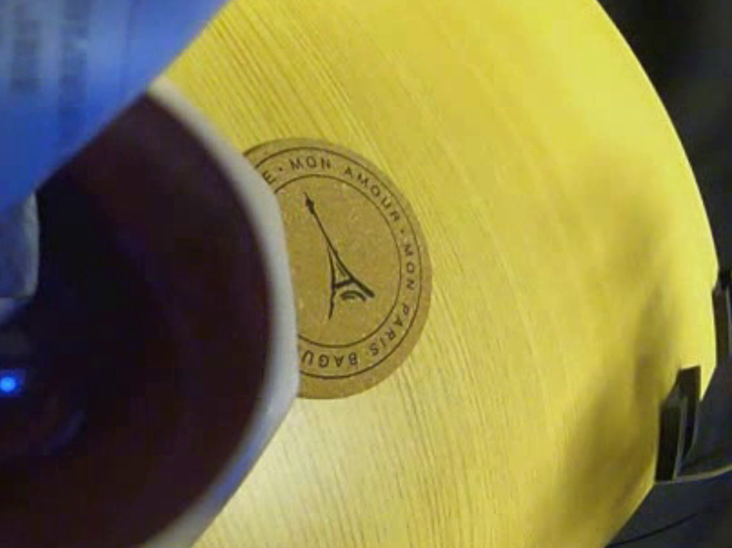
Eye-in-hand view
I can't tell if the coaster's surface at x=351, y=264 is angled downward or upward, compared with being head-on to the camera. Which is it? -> Up.
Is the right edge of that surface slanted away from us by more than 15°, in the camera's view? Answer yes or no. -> Yes.
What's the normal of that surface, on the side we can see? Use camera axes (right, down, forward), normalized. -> [0.65, -0.17, -0.74]
